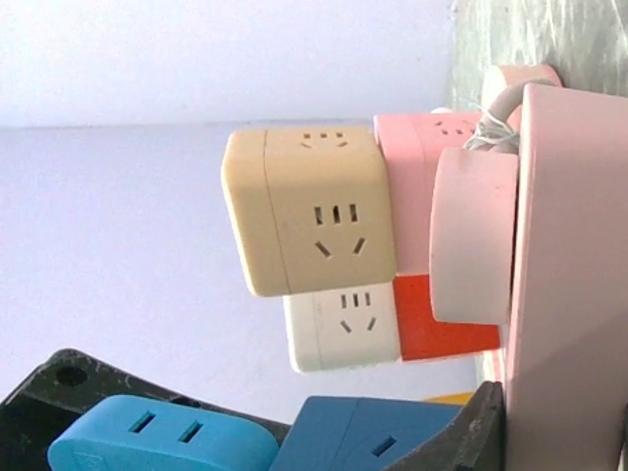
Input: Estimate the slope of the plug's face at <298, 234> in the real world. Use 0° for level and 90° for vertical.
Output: 85°.
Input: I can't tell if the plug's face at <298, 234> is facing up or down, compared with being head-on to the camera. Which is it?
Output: Down.
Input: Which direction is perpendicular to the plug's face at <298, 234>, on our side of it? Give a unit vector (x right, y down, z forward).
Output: [0.01, 0.24, -0.97]
